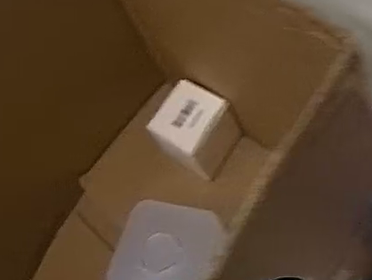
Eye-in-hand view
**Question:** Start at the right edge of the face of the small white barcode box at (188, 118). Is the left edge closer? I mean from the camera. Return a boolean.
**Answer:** false

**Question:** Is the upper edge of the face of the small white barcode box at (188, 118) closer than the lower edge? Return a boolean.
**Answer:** false

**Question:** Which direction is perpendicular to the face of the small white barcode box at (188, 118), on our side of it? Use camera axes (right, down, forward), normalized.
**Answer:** (-0.39, -0.48, -0.79)

